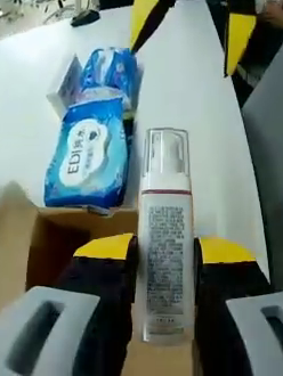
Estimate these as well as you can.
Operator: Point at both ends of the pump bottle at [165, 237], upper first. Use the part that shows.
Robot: [165, 128] and [165, 344]
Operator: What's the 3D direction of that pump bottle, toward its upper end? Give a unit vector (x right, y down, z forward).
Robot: (0.05, -0.93, 0.35)
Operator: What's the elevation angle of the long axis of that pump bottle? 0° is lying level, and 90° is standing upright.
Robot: 3°
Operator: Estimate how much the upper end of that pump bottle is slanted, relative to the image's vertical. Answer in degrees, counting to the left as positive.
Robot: 0
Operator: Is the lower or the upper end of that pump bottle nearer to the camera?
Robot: lower
